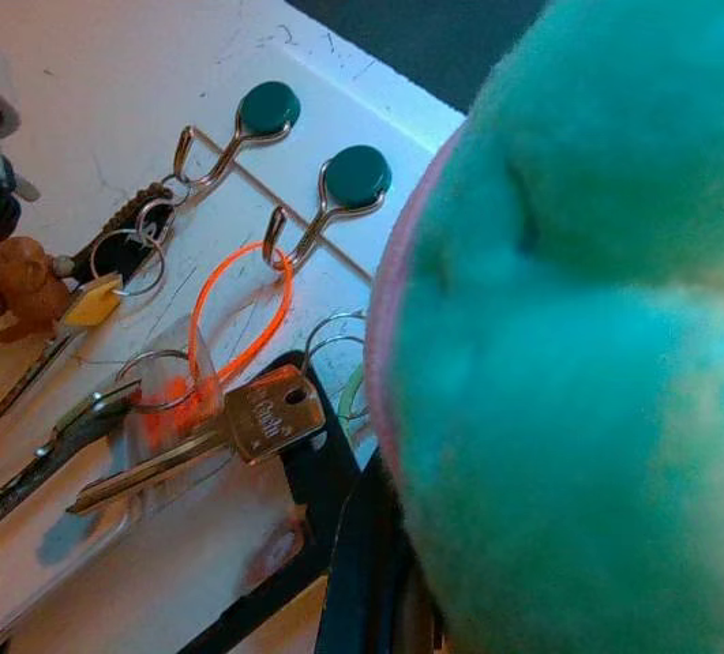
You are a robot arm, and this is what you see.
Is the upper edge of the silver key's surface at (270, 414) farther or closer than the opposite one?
farther
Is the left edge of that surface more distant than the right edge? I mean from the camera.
yep
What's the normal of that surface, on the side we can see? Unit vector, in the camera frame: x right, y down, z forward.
[-0.17, -0.50, -0.85]
